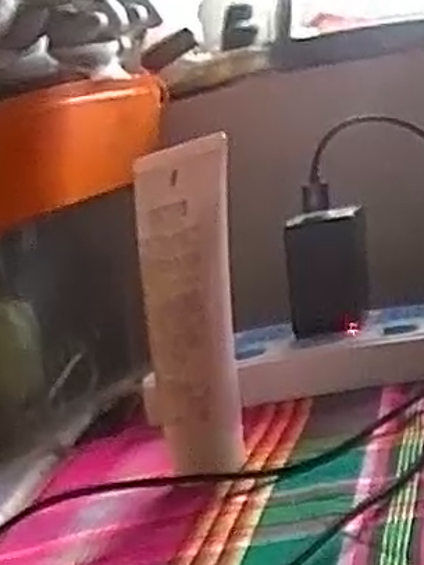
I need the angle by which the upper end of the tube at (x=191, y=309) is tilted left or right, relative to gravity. 5 degrees right
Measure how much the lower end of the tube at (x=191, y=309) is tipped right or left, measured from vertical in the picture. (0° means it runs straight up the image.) 3 degrees right
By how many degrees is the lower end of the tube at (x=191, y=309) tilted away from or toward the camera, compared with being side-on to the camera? 6 degrees away
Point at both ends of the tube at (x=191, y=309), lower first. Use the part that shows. (x=207, y=482) and (x=191, y=137)
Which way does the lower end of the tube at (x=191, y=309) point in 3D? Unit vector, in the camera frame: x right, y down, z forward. (0.12, 0.99, 0.07)
